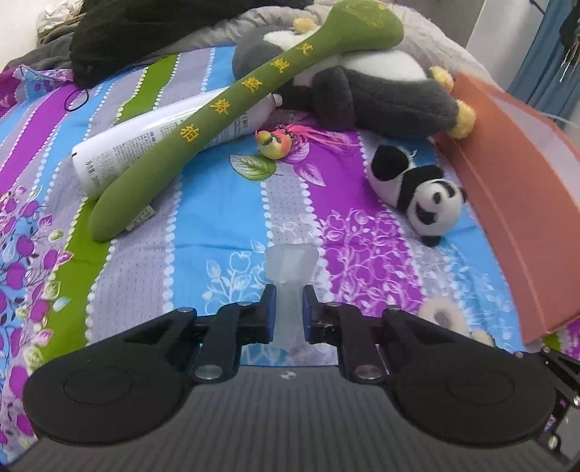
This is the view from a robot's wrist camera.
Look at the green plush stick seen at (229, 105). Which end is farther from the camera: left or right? The right end.
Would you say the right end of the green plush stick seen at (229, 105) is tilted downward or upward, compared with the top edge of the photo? Up.
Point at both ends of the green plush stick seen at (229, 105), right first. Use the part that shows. (391, 7) and (94, 240)
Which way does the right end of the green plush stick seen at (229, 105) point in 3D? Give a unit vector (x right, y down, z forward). [0.67, -0.72, 0.17]
